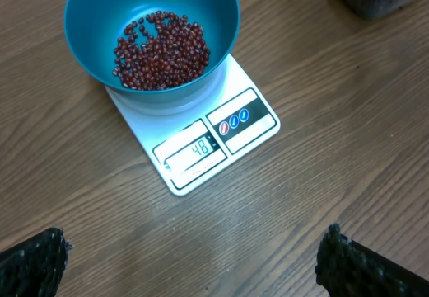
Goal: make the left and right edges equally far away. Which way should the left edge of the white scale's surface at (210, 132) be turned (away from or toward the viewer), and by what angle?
turn it 7° away from the viewer
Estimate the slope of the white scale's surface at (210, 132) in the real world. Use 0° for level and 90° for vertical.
6°
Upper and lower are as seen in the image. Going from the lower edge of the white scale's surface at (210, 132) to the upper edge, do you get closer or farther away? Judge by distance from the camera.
farther away
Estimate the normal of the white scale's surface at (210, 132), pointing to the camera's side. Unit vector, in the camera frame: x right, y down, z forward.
(0.13, -0.17, -0.98)
